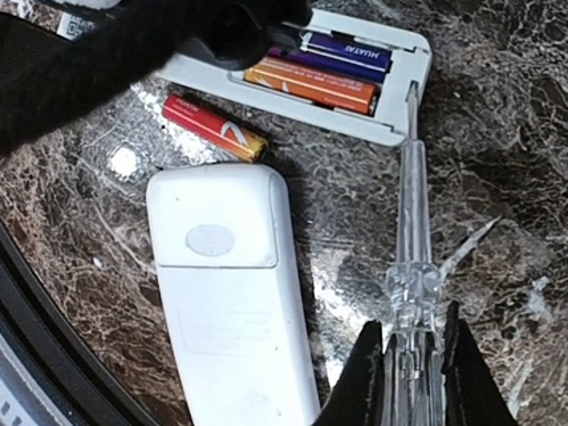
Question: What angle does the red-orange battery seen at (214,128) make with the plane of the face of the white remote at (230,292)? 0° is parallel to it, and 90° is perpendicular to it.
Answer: 1°

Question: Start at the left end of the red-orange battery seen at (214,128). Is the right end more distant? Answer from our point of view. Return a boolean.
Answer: false

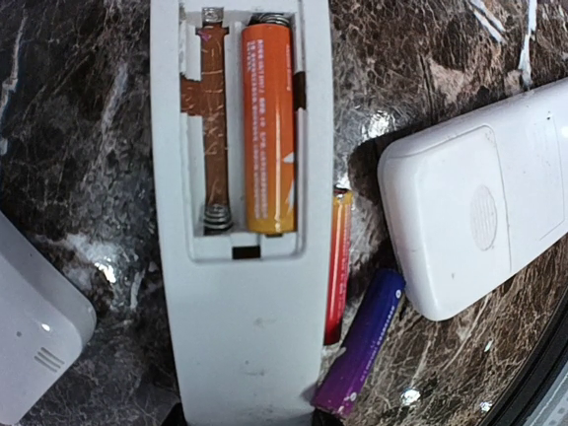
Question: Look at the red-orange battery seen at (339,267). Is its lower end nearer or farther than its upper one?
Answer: farther

